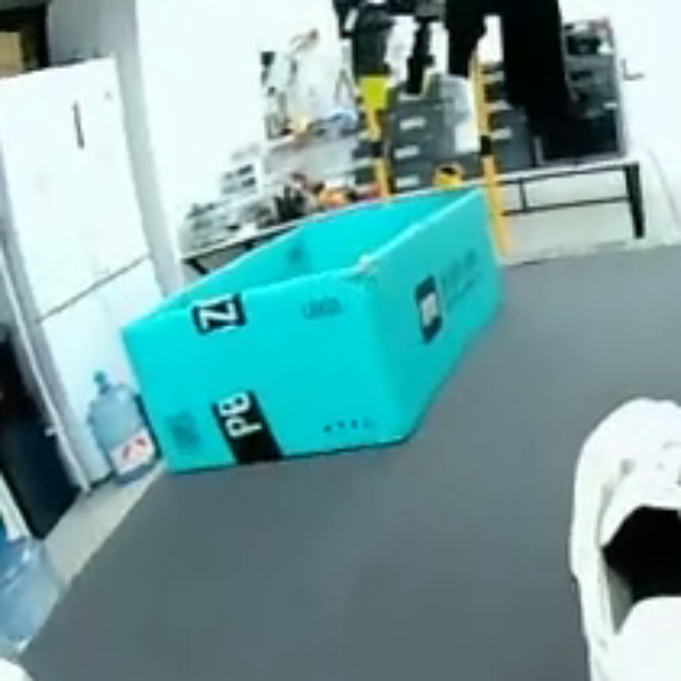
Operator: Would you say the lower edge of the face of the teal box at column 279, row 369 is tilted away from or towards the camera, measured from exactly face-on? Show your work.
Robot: Normal (right, down, forward): [-0.39, 0.37, -0.84]
Result: away
